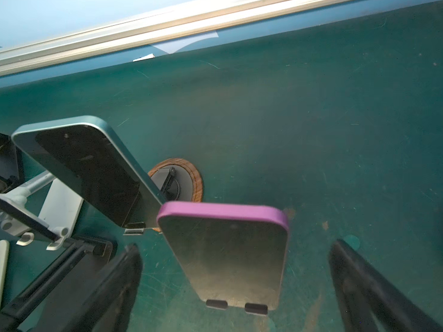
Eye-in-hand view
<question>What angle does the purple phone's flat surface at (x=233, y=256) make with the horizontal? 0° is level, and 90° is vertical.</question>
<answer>63 deg</answer>
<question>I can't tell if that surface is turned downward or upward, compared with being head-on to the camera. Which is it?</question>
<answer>Down</answer>
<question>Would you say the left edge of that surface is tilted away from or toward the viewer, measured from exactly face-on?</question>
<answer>Away</answer>
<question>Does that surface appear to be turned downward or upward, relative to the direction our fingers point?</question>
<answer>Down</answer>
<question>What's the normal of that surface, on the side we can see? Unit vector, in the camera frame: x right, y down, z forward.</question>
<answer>x=-0.14, y=0.72, z=-0.68</answer>
